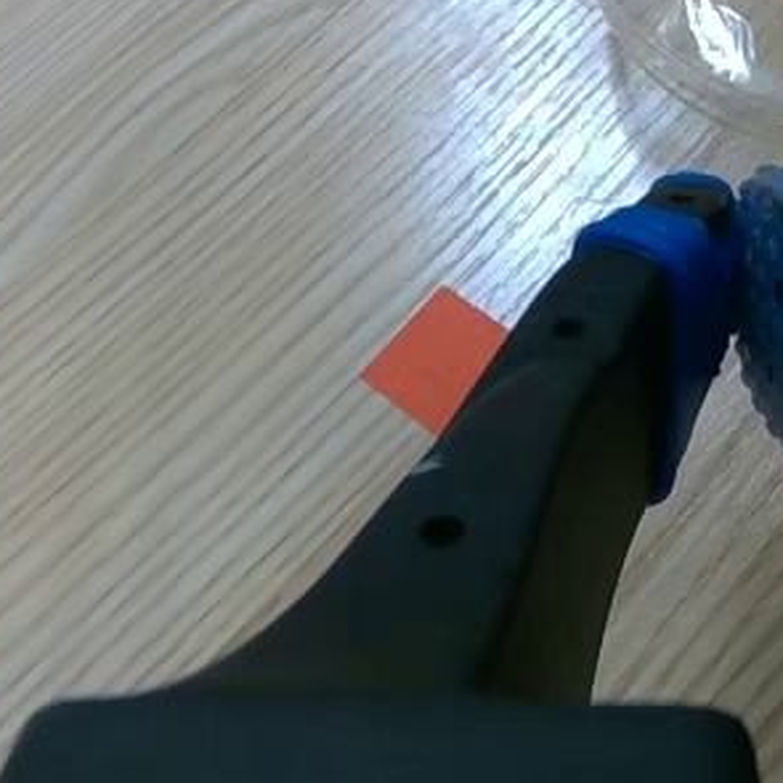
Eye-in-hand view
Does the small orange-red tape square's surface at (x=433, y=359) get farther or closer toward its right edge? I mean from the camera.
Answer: closer
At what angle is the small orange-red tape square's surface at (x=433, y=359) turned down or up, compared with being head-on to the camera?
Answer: up by 19 deg
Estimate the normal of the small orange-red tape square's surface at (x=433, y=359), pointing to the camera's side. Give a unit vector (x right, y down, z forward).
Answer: [-0.29, -0.29, -0.91]
